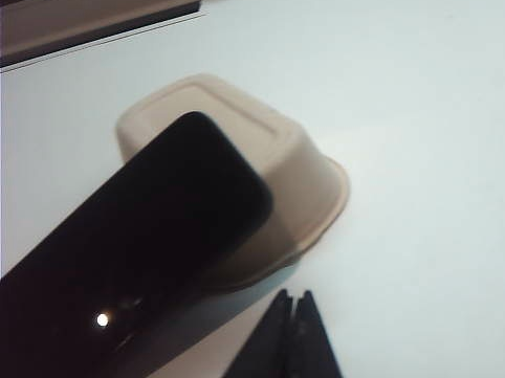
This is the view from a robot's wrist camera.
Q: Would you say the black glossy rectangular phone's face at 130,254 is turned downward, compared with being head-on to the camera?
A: No
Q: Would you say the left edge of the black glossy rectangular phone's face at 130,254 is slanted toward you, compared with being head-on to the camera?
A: No
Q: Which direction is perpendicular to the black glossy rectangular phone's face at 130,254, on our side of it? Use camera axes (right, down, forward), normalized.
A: x=-0.42, y=-0.29, z=-0.86
